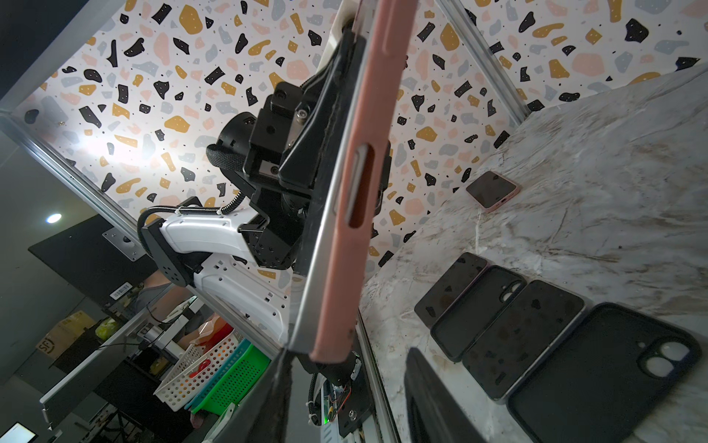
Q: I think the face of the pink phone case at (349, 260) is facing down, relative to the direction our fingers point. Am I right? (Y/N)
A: N
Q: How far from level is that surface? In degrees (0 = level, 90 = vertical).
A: 85 degrees
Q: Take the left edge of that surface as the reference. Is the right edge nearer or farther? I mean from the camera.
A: farther
